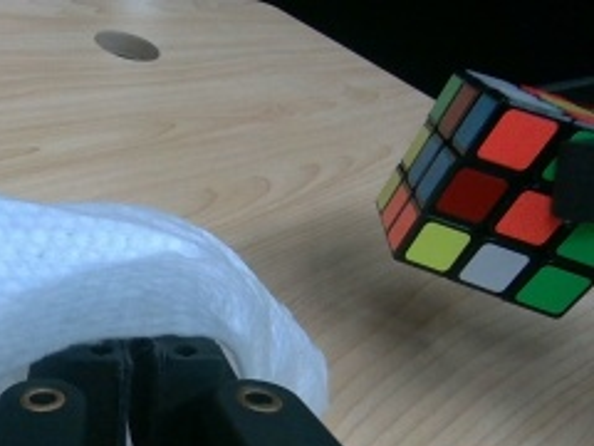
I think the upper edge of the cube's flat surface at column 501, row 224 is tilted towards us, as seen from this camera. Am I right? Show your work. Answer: Normal (right, down, forward): x=0.01, y=0.39, z=-0.92
Result: yes
